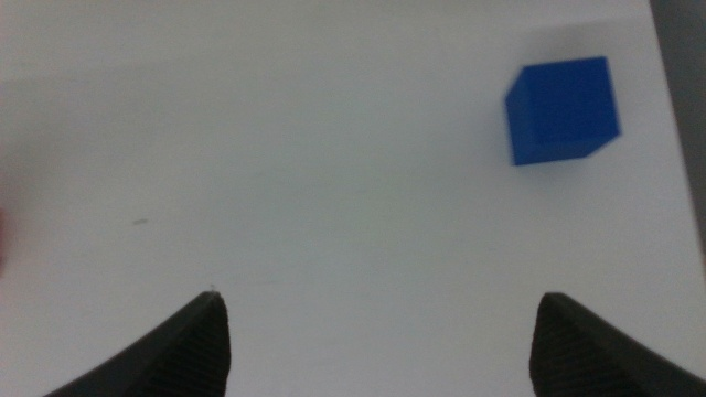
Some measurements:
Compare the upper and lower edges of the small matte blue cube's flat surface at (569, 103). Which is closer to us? lower
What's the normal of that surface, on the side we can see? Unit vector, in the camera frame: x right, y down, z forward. (-0.06, -0.17, -0.98)
